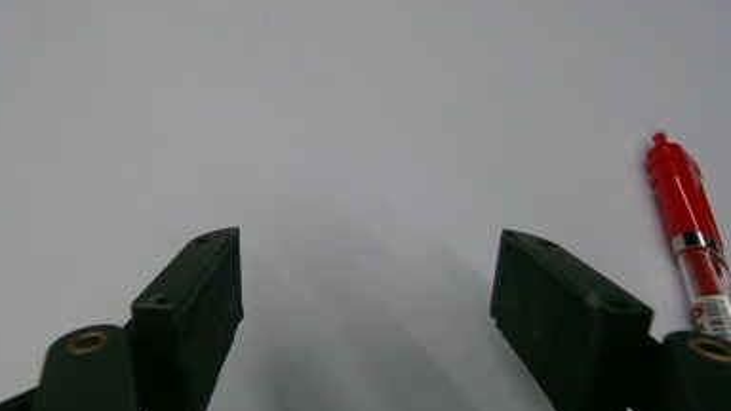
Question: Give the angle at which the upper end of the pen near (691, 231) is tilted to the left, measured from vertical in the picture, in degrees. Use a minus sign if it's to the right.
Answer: 16

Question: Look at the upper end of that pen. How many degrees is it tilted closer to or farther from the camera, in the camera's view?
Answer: 35 degrees farther

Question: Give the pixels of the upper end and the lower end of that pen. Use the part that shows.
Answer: (662, 131) and (724, 339)

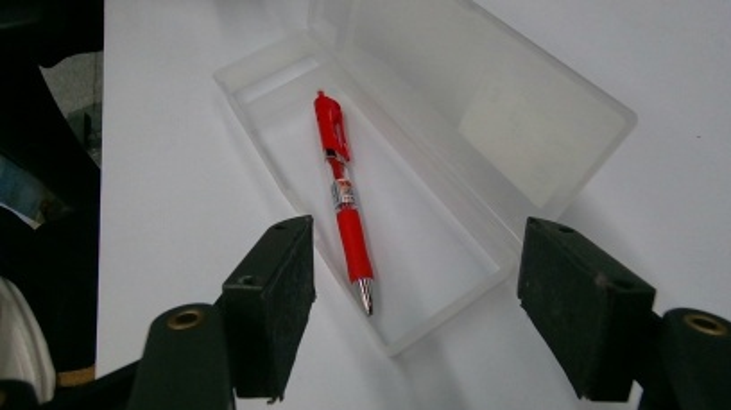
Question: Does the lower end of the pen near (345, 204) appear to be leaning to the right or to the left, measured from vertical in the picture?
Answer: right

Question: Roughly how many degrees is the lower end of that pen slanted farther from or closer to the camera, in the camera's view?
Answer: 36 degrees closer

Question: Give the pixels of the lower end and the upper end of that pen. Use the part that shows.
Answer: (368, 314) and (322, 91)

